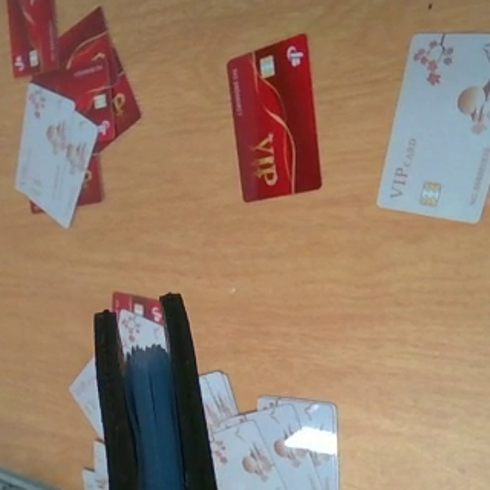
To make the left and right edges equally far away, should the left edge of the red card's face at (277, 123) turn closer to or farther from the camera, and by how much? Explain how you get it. Normal (right, down, forward): [-0.52, 0.08, -0.85]
Result: Turn it 29° closer to the camera.
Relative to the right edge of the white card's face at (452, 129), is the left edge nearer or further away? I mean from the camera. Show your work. Normal (right, down, forward): [-0.52, 0.08, -0.85]
Result: Further away.
